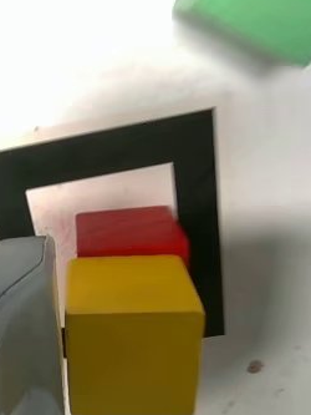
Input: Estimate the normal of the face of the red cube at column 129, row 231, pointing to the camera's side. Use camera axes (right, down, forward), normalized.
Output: (-0.03, -0.95, -0.31)
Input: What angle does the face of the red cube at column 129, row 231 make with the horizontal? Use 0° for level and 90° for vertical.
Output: 89 degrees
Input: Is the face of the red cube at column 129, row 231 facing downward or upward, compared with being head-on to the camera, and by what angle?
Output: 69 degrees upward
